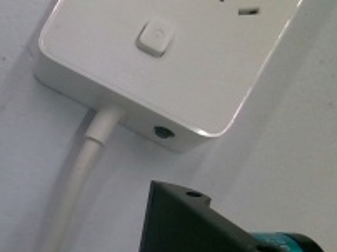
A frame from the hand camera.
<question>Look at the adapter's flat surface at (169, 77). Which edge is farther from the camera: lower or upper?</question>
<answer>the upper edge</answer>
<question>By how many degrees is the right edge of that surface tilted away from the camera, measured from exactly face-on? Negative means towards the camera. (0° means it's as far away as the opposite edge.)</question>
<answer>21</answer>
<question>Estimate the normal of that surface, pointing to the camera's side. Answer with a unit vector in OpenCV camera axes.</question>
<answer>(0.35, -0.24, -0.90)</answer>
